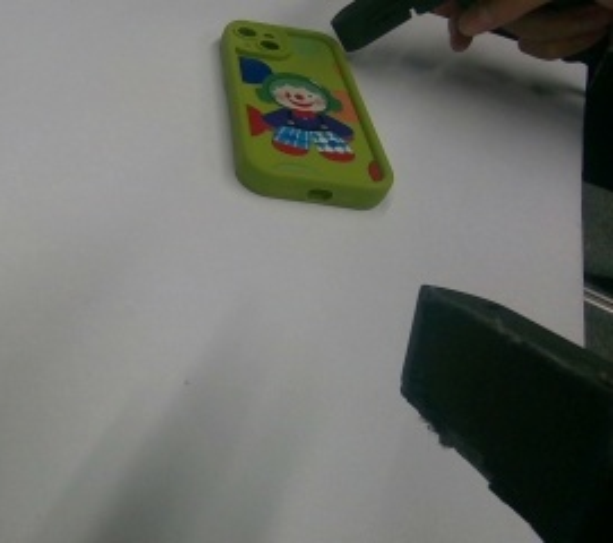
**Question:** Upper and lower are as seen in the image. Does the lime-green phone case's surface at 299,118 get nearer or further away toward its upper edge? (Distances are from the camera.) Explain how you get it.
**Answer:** Normal (right, down, forward): [0.38, -0.60, -0.70]
Result: further away

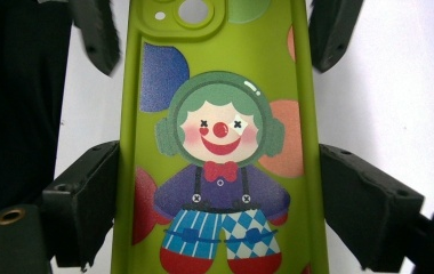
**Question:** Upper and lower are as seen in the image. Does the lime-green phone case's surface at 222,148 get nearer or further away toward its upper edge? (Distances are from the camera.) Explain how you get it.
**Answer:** Normal (right, down, forward): [0.09, -0.19, -0.98]
Result: further away

